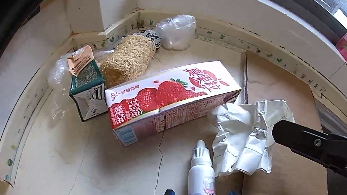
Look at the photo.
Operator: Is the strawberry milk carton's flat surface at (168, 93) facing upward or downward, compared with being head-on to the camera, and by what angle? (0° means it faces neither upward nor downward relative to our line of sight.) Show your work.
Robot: Normal (right, down, forward): (0.04, -0.61, -0.79)
Result: Upward by 39°
